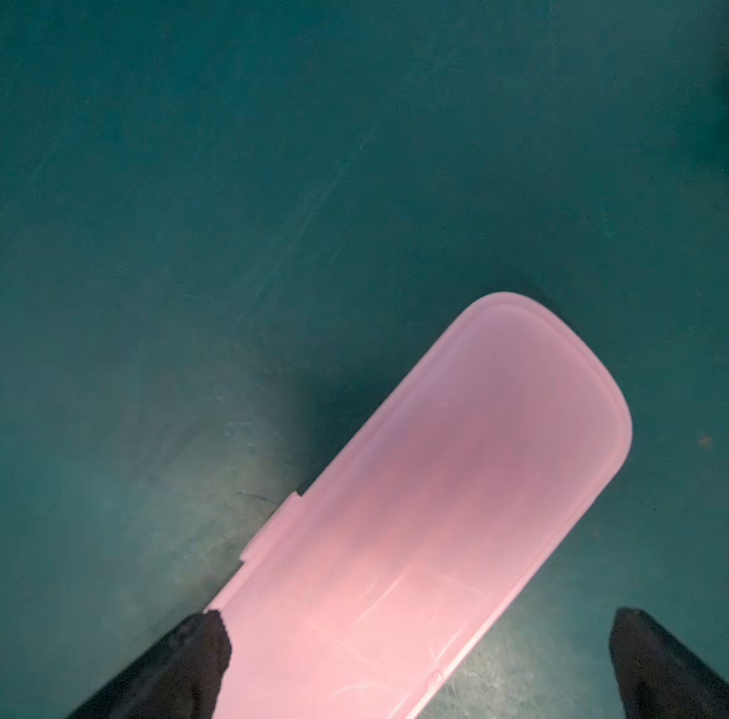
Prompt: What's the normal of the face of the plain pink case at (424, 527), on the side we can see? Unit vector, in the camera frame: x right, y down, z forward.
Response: (-0.03, -0.01, -1.00)

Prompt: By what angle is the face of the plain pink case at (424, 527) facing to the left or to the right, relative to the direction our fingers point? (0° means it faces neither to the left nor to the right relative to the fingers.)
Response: 7 degrees right

